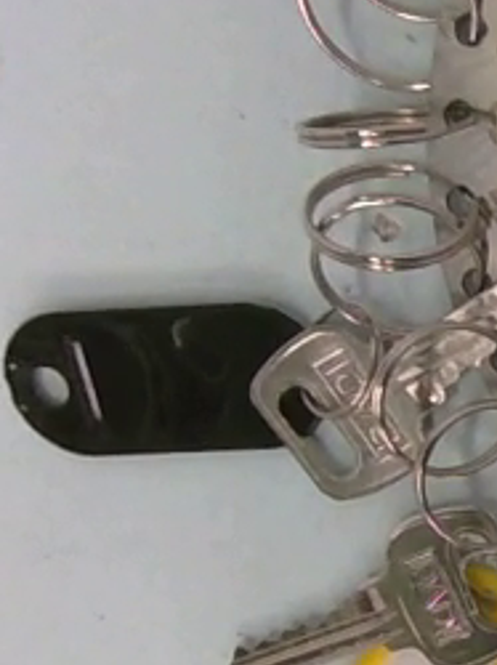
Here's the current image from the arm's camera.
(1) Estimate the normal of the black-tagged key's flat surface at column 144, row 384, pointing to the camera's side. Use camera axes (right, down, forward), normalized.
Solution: [-0.48, 0.02, -0.87]
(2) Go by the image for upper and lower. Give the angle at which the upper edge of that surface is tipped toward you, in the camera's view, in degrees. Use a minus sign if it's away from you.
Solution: 5
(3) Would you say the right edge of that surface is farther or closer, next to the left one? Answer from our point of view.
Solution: Closer.
